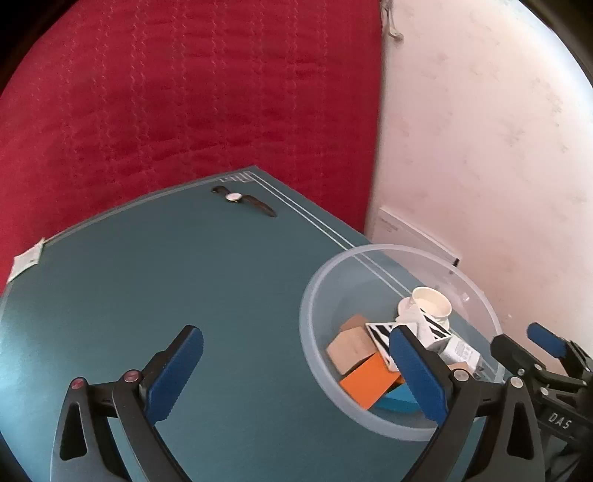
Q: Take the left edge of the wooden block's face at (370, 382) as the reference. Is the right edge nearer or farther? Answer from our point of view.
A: Farther.
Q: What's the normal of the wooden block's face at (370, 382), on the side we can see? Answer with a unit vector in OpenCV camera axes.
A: [0.21, -0.83, -0.51]
